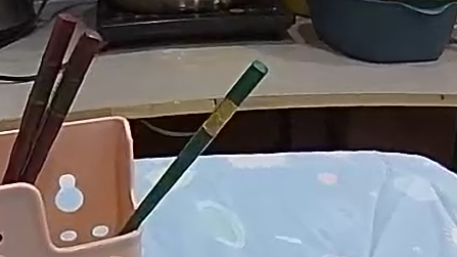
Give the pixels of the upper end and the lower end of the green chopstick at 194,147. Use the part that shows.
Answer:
263,63 and 126,232
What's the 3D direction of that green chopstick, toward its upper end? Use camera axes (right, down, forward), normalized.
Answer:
x=0.55, y=-0.66, z=-0.51
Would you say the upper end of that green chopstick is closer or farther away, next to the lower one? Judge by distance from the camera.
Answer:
closer
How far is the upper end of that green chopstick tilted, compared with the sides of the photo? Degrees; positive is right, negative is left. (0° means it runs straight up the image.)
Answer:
39
